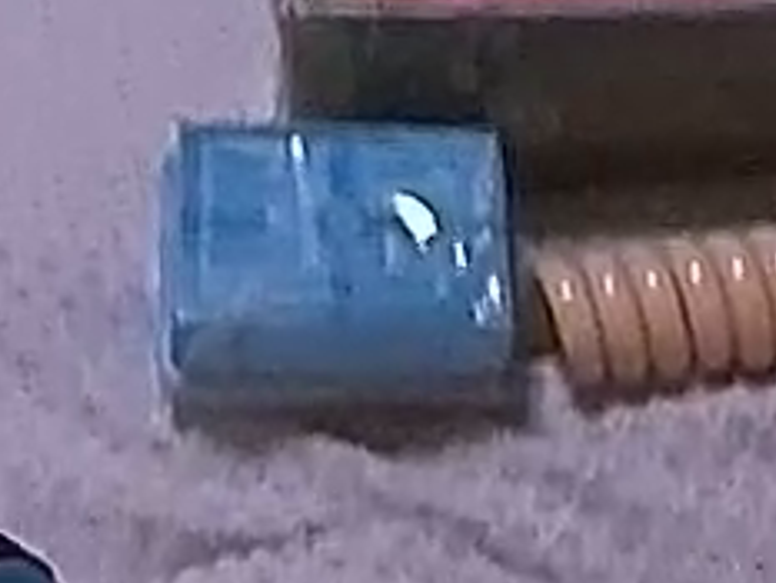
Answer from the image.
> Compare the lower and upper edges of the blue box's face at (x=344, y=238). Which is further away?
upper
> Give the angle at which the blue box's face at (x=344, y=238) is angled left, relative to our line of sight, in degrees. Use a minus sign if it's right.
-1
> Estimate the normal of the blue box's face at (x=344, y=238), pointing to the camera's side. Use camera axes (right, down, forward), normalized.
x=0.04, y=-0.41, z=-0.91
